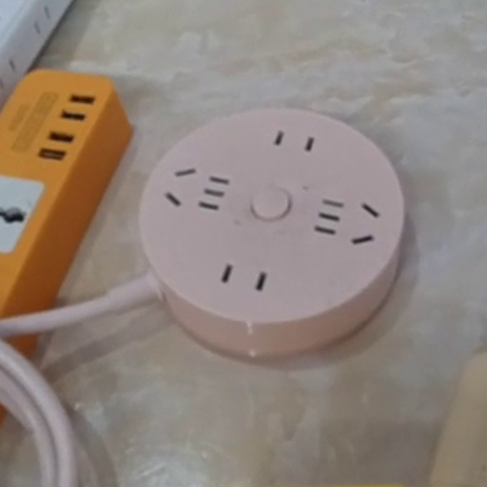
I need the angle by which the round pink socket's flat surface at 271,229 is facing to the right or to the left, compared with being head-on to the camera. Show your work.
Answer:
Normal (right, down, forward): (-0.09, -0.54, -0.84)
Result: left by 4 deg
